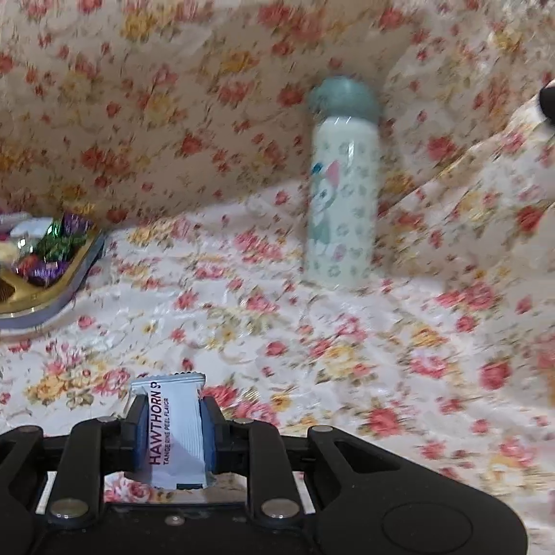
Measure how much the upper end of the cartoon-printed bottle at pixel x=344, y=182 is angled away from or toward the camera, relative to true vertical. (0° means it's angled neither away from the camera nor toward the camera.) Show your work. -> Ends: upper x=344, y=77; lower x=335, y=288
Axis, lower to upper (right, down, forward): [0.10, -0.98, -0.16]
Up: [0.04, -0.85, -0.53]
Result: 23° away
